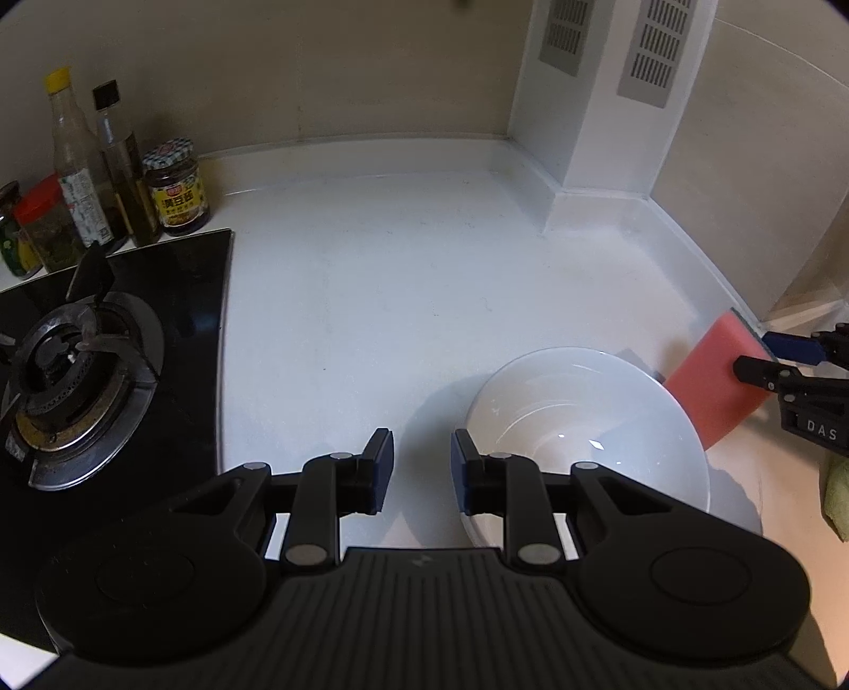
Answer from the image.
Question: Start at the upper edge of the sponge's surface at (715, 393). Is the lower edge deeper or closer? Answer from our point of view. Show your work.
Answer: Normal (right, down, forward): x=-0.86, y=0.35, z=-0.36
Result: Deeper.

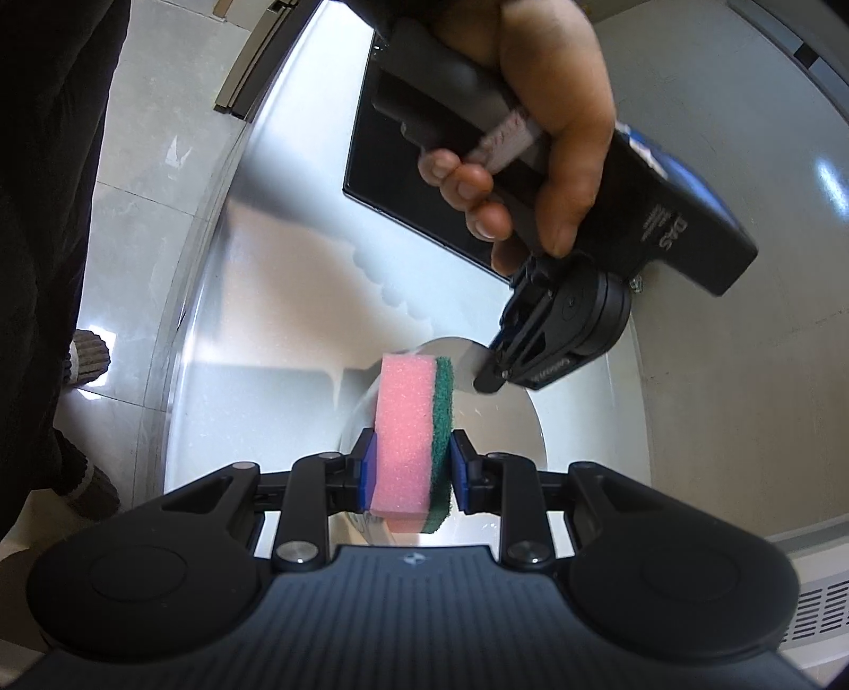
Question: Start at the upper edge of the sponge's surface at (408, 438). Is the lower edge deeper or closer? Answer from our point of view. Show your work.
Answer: Normal (right, down, forward): x=0.02, y=-0.52, z=-0.85
Result: Closer.

